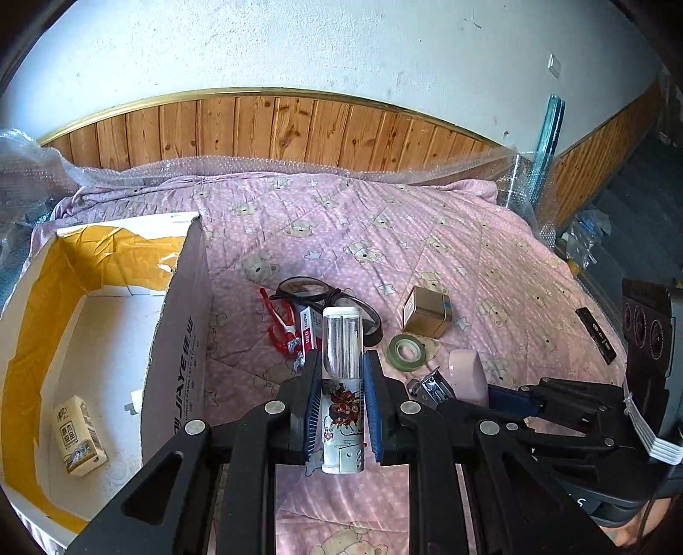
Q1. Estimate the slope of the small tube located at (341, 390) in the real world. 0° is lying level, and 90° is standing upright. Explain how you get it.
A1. Ends: upper (342, 306); lower (340, 473)
Axis, lower to upper (right, down, forward): x=0.01, y=-0.93, z=0.36
Up: x=0.18, y=-0.73, z=-0.66
Result: 26 deg

